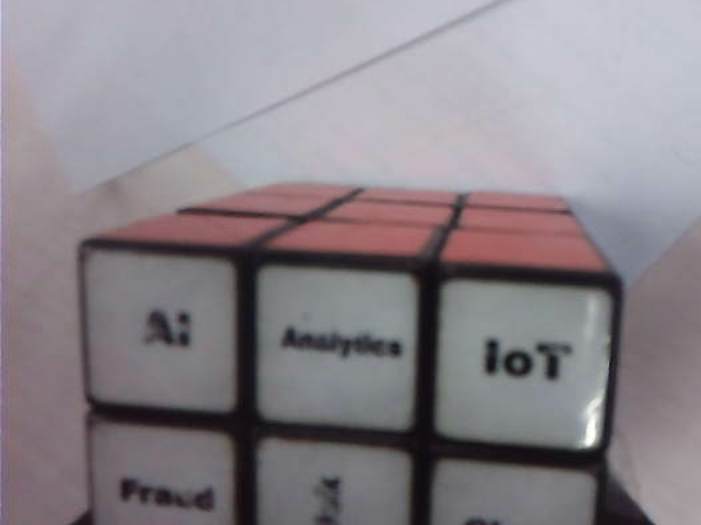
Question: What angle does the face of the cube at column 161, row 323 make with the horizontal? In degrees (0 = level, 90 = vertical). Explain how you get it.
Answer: Normal (right, down, forward): [-0.23, 0.25, -0.94]
Up: [-0.29, 0.24, -0.93]
Result: 4 degrees

